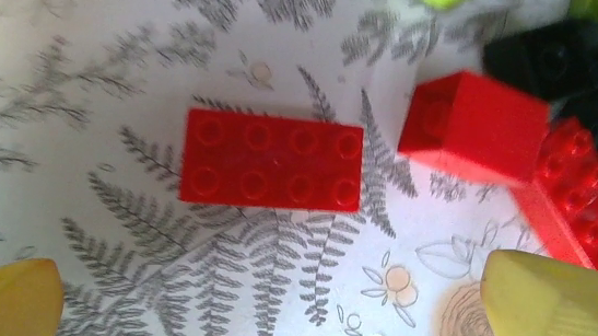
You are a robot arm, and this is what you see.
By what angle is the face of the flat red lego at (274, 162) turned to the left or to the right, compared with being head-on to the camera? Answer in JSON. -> {"direction": "right", "degrees": 13}
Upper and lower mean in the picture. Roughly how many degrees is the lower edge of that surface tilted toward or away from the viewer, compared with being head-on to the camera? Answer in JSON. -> {"direction": "toward", "degrees": 2}
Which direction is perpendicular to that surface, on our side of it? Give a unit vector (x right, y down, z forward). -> [0.28, -0.02, -0.96]
